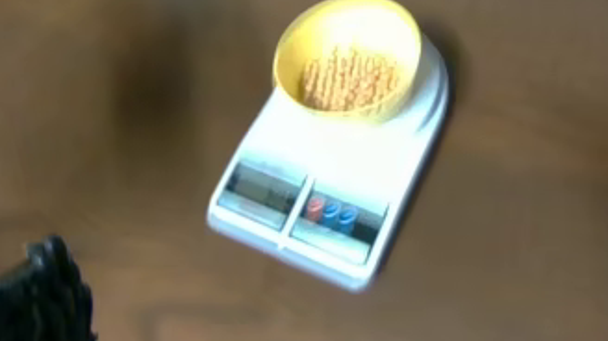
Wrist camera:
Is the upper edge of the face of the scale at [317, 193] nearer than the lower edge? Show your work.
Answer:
Normal (right, down, forward): (-0.33, -0.39, -0.86)
Result: Nope.
